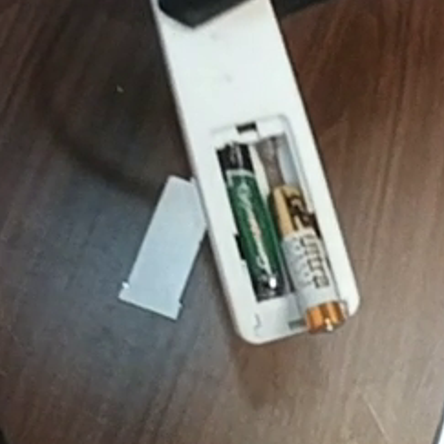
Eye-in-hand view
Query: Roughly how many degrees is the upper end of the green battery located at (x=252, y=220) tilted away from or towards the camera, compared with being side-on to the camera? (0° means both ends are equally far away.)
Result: away by 6 degrees
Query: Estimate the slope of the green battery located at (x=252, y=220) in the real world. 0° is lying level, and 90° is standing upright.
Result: 9 degrees
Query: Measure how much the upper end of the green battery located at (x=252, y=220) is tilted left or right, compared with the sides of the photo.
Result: left by 17 degrees
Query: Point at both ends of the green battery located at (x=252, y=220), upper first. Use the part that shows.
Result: (x=229, y=145) and (x=275, y=296)
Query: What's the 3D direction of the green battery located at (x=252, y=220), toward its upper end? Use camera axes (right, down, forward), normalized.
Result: (-0.28, -0.95, 0.11)
